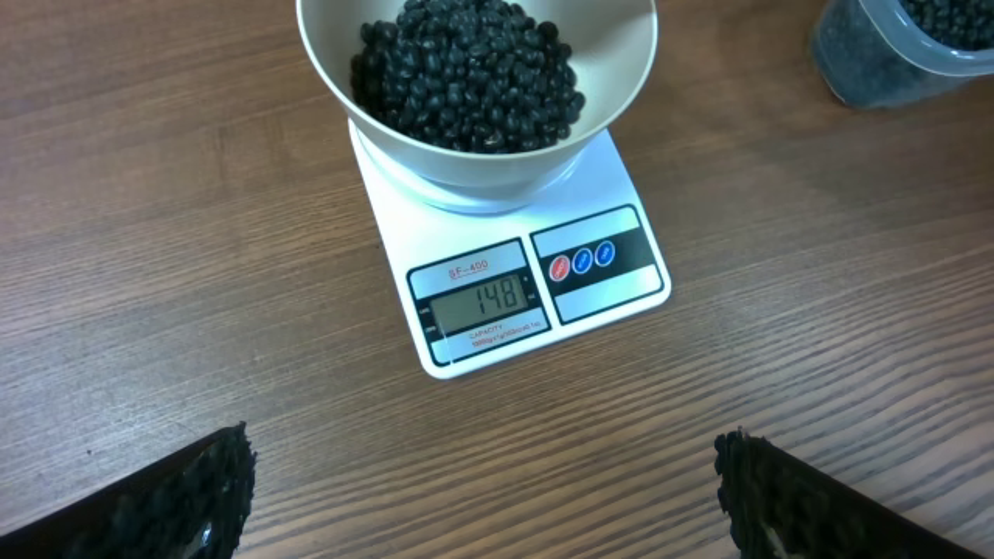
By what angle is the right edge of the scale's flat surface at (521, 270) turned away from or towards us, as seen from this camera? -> away by 11 deg
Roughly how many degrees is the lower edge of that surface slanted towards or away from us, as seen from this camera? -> towards by 12 deg
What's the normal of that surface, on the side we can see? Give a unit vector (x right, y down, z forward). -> (0.14, -0.19, -0.97)
